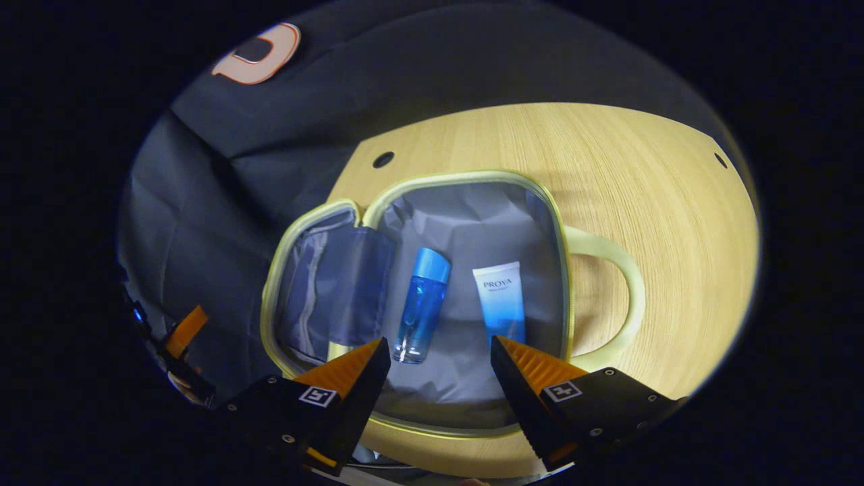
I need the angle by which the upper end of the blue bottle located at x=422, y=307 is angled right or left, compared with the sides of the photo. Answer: 16 degrees right
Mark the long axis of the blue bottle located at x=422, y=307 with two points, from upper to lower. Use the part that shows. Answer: x=438, y=250 and x=405, y=363
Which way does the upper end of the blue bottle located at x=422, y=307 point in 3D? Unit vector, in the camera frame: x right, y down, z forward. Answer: x=0.25, y=-0.93, z=0.29
